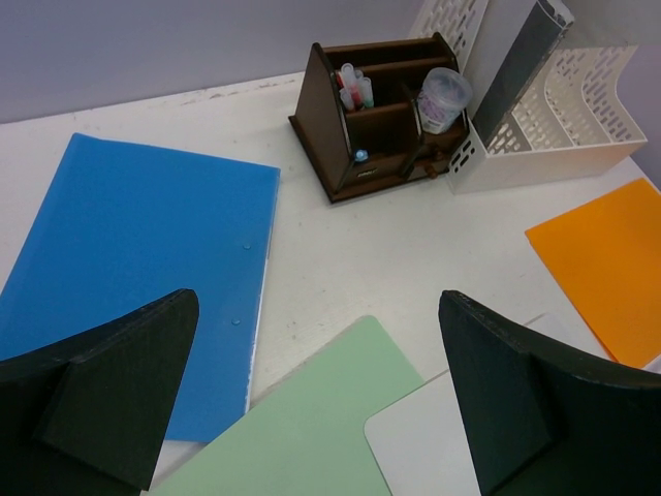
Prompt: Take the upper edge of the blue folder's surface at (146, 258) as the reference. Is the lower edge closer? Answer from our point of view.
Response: Yes.

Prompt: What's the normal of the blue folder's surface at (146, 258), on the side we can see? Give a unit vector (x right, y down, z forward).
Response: (0.21, -0.43, -0.87)

